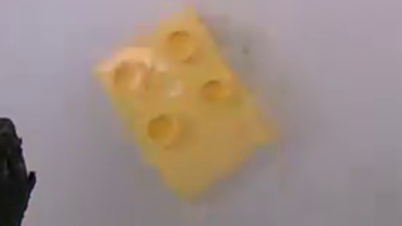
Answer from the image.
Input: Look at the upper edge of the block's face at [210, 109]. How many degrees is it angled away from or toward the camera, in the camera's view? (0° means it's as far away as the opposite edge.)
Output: 13° toward
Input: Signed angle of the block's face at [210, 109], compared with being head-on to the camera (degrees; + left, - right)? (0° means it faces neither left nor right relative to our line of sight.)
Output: -6
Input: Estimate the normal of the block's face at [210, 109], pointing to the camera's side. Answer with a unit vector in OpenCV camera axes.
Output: [0.09, 0.23, -0.97]
